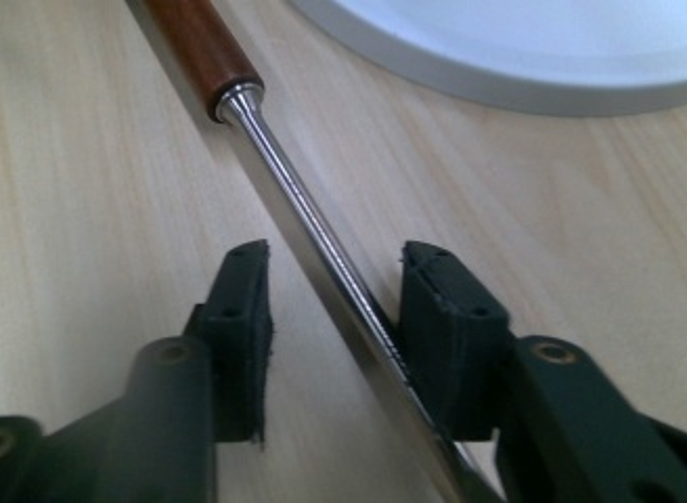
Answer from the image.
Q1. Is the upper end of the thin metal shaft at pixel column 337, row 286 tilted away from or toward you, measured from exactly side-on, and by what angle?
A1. 11 degrees away.

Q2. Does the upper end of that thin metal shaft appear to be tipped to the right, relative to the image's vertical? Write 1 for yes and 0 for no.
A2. 0

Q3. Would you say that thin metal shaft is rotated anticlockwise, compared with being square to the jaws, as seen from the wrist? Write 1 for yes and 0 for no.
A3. 1

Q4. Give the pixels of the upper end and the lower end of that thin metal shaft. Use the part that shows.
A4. column 229, row 91 and column 457, row 502

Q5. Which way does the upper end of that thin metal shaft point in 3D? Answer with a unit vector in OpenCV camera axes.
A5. [-0.48, -0.85, 0.21]

